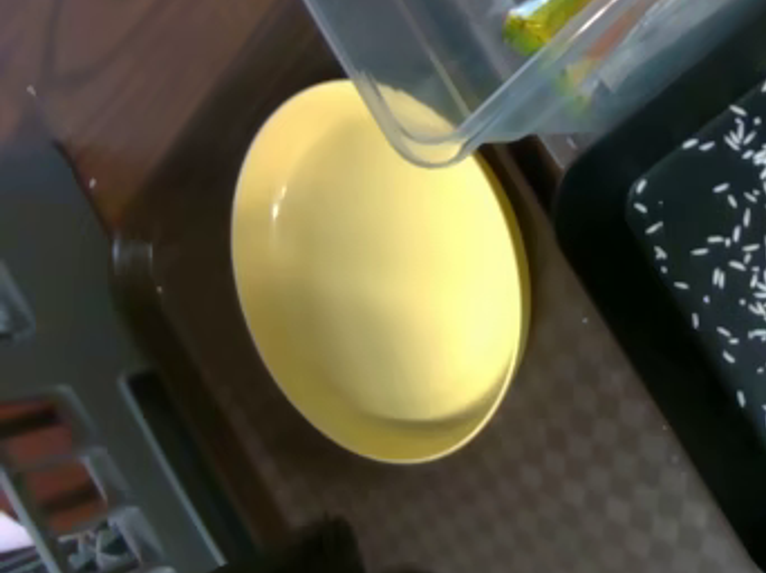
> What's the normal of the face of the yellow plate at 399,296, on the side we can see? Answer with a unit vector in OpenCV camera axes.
(-0.71, 0.18, -0.68)
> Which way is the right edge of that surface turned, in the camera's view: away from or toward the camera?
Toward
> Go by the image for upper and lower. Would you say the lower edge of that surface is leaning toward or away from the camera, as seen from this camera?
Away
